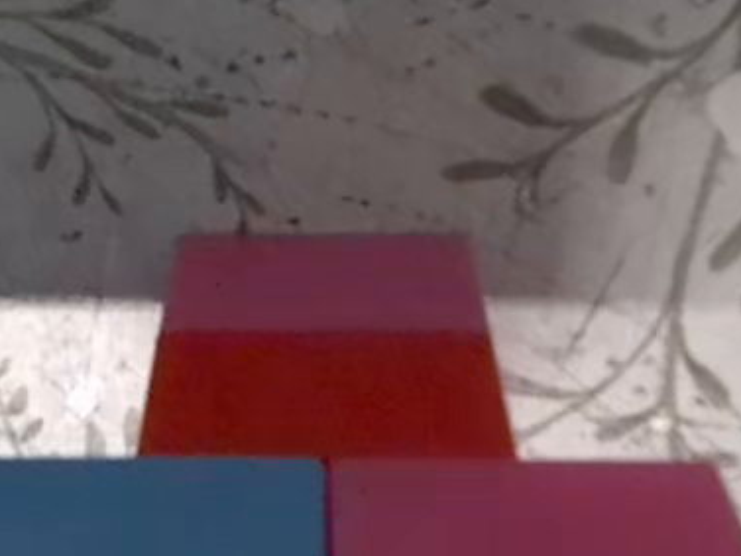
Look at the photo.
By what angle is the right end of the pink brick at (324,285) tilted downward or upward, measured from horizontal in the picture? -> upward by 1 degree
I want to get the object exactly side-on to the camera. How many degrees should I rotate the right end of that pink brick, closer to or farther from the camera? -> turn it closer to the camera by 4 degrees
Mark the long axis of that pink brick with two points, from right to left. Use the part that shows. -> (485,281) and (163,288)
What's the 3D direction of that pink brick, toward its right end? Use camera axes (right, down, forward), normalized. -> [0.99, -0.02, 0.10]
